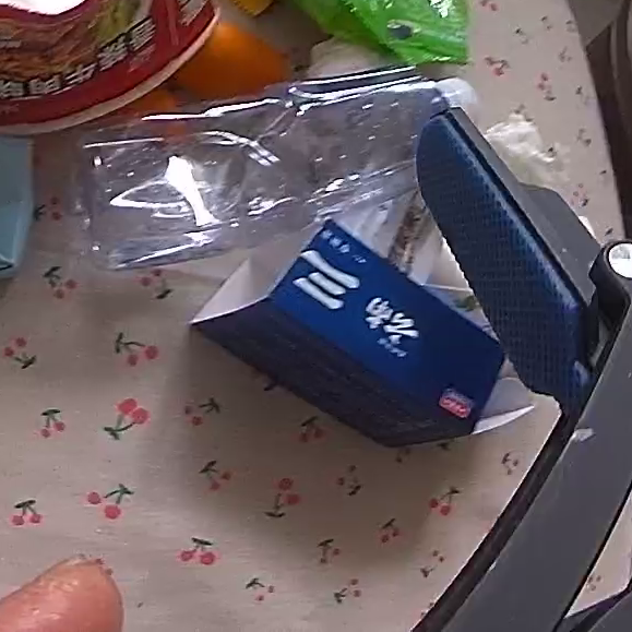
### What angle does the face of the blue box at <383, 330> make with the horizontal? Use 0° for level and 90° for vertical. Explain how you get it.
Normal (right, down, forward): (0.46, -0.12, -0.88)
Up: (0.45, -0.12, -0.88)
Result: 0°

